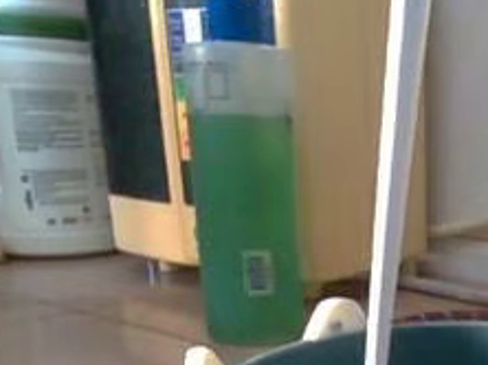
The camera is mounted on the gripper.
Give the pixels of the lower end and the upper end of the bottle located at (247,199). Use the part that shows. (255,344) and (238,42)
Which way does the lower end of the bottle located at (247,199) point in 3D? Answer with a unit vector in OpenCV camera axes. [0.02, 1.00, 0.07]
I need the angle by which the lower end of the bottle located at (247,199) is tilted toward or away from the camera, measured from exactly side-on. 5° away from the camera
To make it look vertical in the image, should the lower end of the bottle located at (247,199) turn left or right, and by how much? Turn it 3° left
